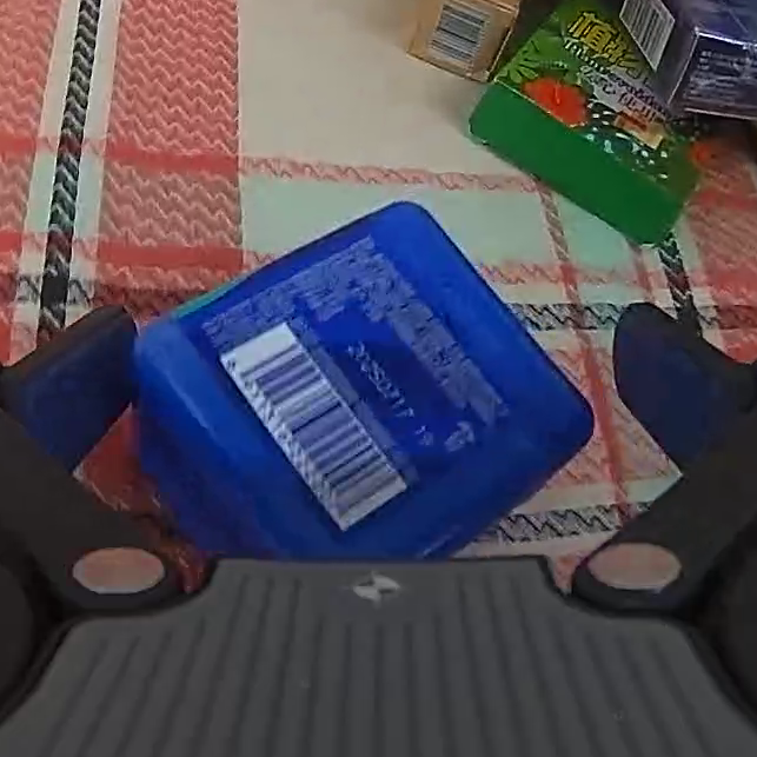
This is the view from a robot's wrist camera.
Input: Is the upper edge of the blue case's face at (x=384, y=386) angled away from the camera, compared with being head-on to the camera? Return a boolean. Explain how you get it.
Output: Normal (right, down, forward): (0.18, -0.28, -0.94)
Result: True
